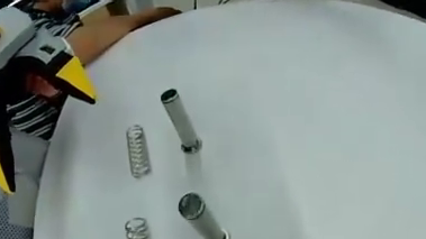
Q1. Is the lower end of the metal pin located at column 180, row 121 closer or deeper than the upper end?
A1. deeper

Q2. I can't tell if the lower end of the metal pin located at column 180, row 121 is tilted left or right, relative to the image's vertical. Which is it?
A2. right

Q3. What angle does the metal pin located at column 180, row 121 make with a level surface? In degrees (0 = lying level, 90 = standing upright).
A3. 88 degrees

